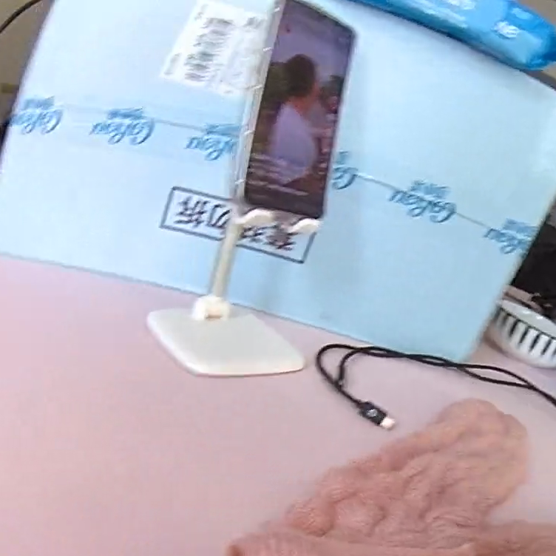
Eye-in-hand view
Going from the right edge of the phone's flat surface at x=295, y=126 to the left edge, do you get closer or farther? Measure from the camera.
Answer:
closer
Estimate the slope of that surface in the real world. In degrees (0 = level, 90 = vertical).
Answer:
66°
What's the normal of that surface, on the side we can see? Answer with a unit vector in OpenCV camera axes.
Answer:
(0.66, 0.00, -0.75)
